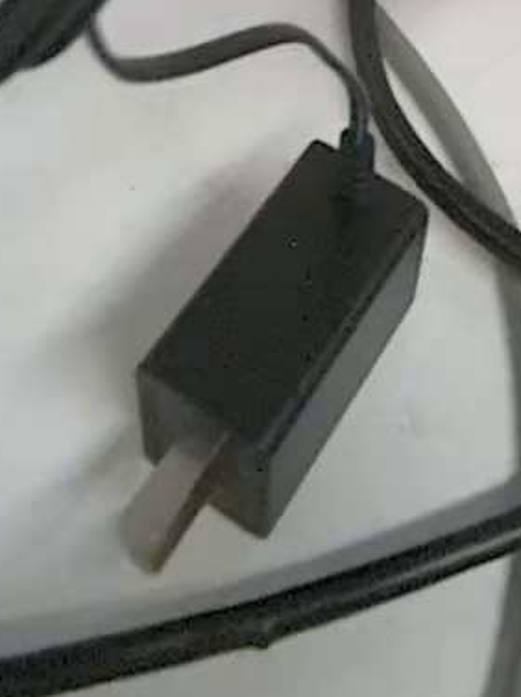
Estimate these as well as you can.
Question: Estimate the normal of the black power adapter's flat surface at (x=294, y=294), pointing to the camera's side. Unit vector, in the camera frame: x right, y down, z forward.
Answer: [0.03, -0.46, -0.89]

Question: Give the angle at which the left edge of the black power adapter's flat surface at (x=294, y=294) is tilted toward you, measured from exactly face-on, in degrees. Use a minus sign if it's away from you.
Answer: 3

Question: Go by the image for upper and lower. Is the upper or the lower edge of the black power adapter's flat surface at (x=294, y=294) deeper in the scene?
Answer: Upper

